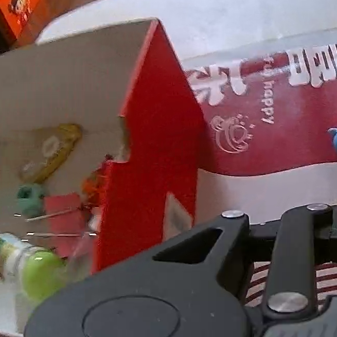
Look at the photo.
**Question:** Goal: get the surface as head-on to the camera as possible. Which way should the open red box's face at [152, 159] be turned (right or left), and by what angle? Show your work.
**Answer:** Normal (right, down, forward): (0.89, -0.10, -0.44)
Result: Turn it 62 degrees left.

